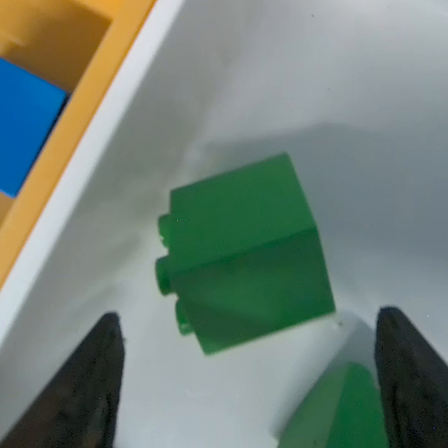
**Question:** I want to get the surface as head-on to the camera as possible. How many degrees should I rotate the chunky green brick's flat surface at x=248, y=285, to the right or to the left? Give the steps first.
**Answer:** Normal (right, down, forward): (0.02, 0.40, -0.92)
Result: turn it 5° to the left

